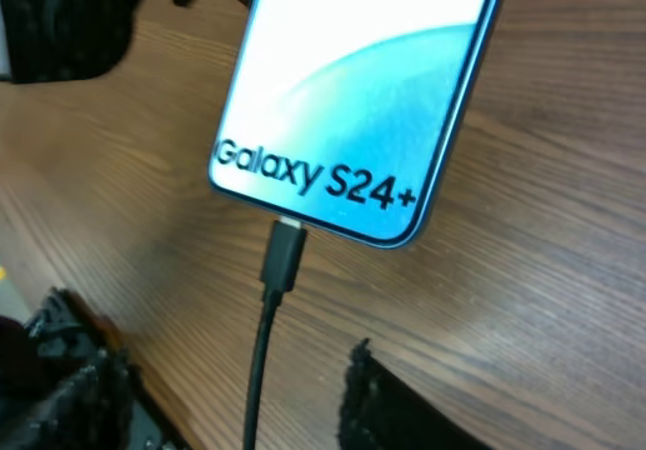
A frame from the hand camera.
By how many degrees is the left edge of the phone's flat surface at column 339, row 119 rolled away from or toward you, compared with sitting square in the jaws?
26 degrees away

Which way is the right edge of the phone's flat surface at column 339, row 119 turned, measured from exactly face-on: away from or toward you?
Toward

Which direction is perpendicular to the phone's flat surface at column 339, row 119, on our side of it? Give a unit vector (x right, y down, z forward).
x=-0.27, y=-0.07, z=-0.96

